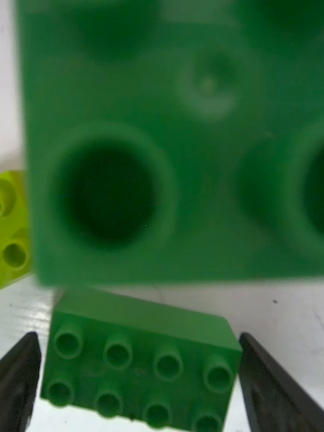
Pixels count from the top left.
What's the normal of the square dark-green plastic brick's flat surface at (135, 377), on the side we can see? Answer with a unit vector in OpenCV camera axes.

(0.11, 0.08, -0.99)

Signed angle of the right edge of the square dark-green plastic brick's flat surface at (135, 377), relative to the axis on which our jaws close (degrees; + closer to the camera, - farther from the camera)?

0

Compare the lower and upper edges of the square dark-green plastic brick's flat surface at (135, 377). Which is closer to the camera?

upper

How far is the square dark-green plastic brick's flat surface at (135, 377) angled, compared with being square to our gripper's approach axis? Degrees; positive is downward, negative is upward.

-25

